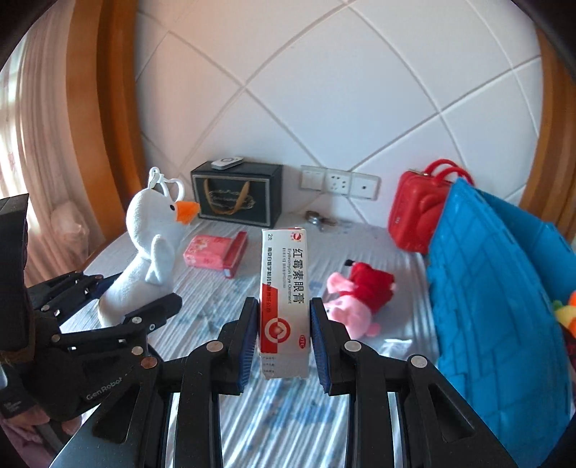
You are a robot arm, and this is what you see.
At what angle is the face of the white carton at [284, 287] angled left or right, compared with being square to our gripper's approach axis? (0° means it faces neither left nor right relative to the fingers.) 2 degrees left.
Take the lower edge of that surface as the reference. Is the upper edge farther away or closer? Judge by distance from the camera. Farther away.
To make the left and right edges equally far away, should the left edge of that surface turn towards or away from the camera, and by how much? Turn it 1 degree towards the camera.
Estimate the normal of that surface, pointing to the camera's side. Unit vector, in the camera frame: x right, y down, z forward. (-0.01, -0.41, -0.91)
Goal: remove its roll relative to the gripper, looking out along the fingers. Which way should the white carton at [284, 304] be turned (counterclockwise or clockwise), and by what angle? 0 degrees.
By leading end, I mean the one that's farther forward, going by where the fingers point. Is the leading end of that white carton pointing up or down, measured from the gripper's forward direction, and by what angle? 56 degrees up.
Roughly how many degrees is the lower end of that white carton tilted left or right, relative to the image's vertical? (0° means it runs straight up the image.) 0 degrees.
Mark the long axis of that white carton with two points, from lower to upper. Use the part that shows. [284, 379] and [284, 227]
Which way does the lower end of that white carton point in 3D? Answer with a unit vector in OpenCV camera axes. (0.01, 0.92, -0.38)
